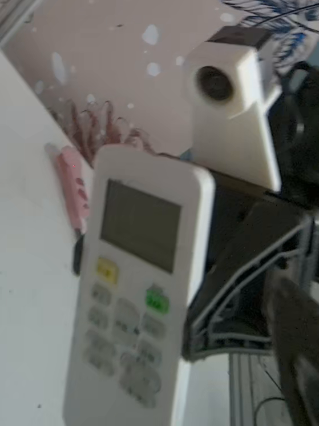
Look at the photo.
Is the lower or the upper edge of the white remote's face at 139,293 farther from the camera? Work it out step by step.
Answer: Normal (right, down, forward): x=-0.46, y=0.19, z=-0.87
Result: lower
